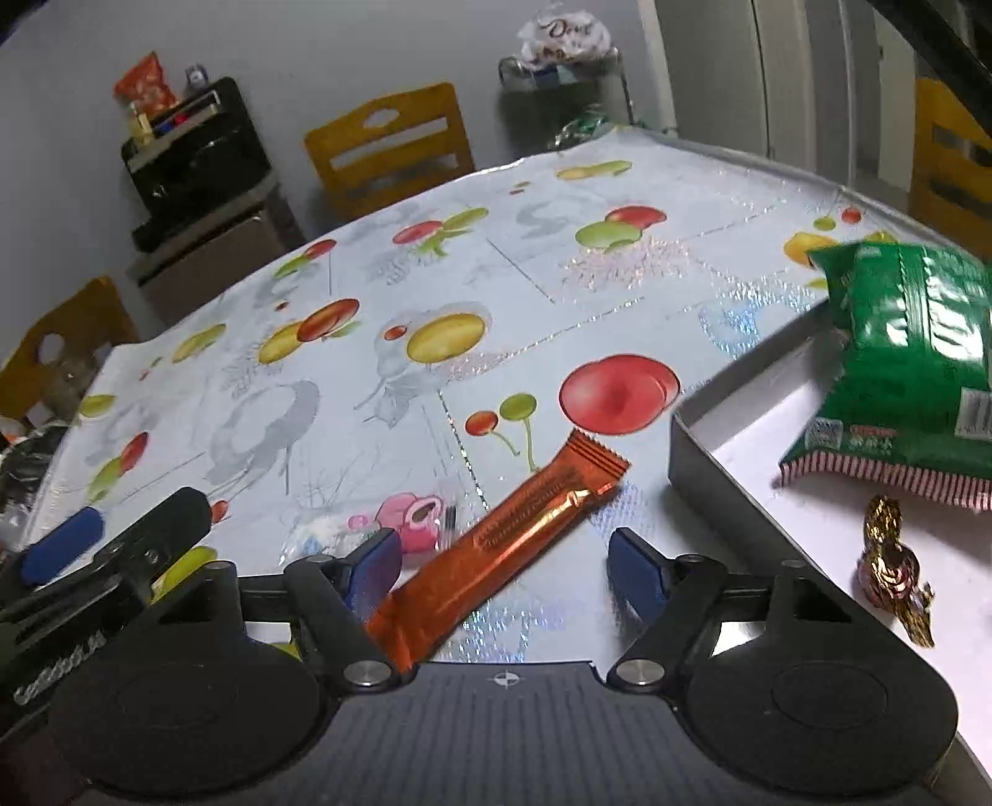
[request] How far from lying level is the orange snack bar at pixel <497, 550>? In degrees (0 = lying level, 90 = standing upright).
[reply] 1°
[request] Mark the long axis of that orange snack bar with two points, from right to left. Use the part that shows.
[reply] <612, 444> and <378, 649>
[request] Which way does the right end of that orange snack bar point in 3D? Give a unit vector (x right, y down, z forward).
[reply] (0.74, -0.59, 0.31)
